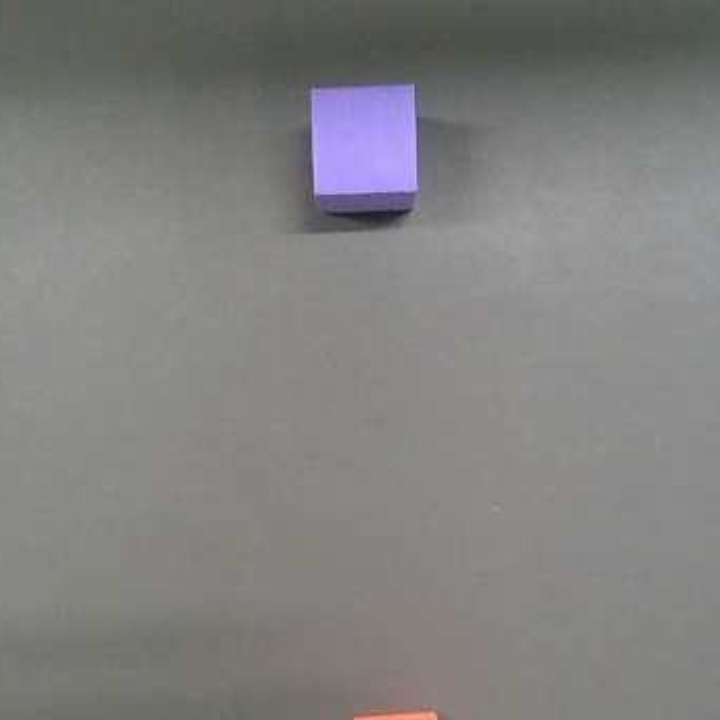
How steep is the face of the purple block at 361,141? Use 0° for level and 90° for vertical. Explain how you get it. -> Normal (right, down, forward): (-0.04, 0.00, -1.00)
Up: (-0.02, -0.01, -1.00)
Result: 1°
